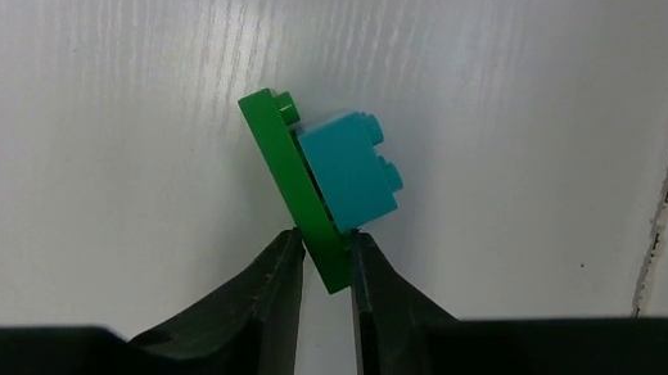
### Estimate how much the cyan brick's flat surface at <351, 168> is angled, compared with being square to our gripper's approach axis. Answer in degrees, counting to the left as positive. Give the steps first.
Normal (right, down, forward): [0.03, 0.15, -0.99]
Fingers: [0.01, -0.77, 0.63]
Result: -4

